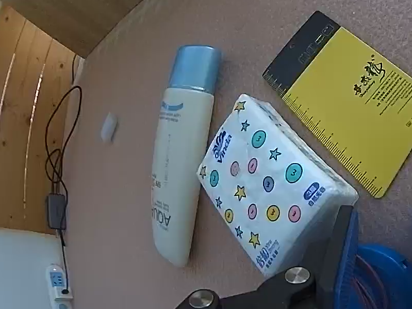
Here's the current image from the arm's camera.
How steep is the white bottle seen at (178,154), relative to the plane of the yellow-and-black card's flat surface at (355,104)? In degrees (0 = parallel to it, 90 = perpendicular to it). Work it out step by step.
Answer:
Ends: upper (201,44); lower (172,265)
Axis, lower to upper (right, down, forward): [0.15, -0.99, -0.06]
Other normal: [-0.80, -0.12, -0.58]
Result: 2 degrees
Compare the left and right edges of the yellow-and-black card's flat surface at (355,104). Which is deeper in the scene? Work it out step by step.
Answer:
Normal (right, down, forward): [-0.80, -0.12, -0.58]
Result: the left edge
